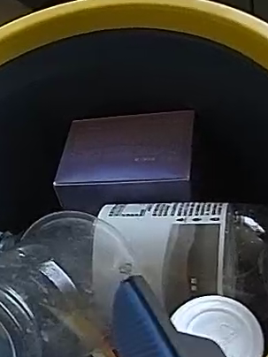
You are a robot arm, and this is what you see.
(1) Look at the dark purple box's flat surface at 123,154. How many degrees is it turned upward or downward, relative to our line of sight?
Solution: 43 degrees up
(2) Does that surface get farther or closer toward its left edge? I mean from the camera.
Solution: farther
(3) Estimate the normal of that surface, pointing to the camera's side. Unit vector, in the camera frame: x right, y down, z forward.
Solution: x=-0.16, y=-0.64, z=-0.75
